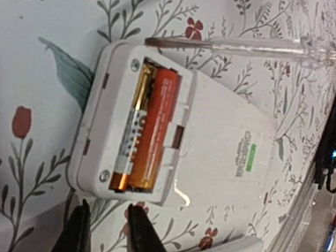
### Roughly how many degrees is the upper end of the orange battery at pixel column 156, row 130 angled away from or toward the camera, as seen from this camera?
3° away

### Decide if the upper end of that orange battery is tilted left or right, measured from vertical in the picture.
Right

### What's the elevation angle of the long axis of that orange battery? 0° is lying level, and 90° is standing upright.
2°

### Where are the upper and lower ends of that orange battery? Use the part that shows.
column 169, row 69 and column 140, row 190

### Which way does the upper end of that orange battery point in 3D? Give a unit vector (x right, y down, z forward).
x=0.22, y=-0.97, z=0.08

